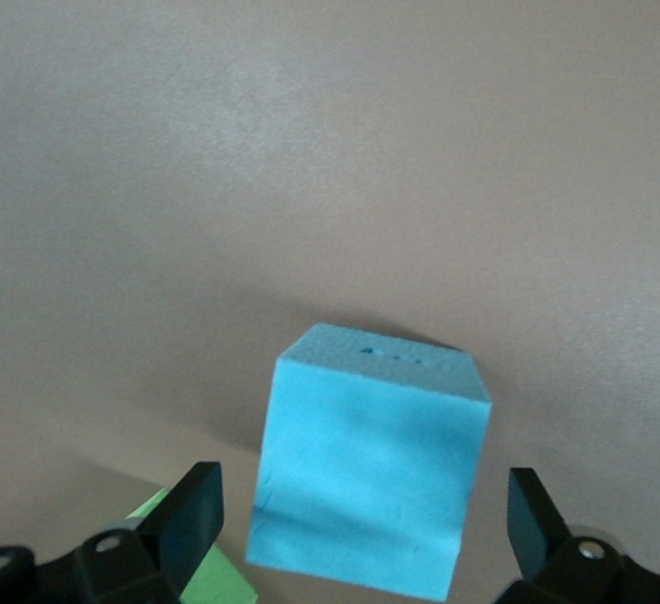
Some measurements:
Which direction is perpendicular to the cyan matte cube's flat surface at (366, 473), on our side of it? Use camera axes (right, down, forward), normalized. (-0.16, 0.10, -0.98)
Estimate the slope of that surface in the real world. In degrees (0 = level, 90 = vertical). 2°.
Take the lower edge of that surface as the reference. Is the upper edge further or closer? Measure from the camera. Closer.
